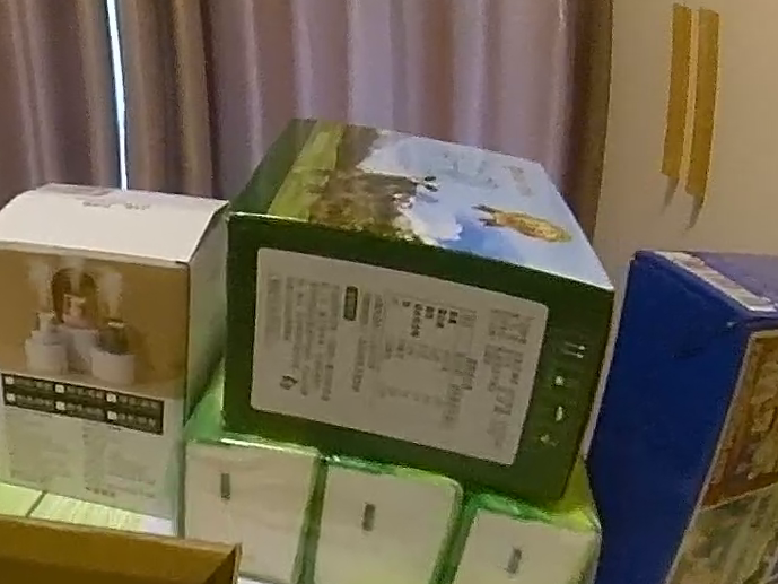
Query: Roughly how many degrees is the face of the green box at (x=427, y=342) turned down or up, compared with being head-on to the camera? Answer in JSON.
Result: {"direction": "down", "degrees": 23}
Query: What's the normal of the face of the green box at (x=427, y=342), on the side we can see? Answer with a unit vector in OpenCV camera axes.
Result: x=-0.04, y=0.34, z=-0.94
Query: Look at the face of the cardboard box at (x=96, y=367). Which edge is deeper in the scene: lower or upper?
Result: Lower
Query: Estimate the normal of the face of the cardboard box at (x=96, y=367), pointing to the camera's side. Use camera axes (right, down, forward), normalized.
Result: x=-0.04, y=0.35, z=-0.94
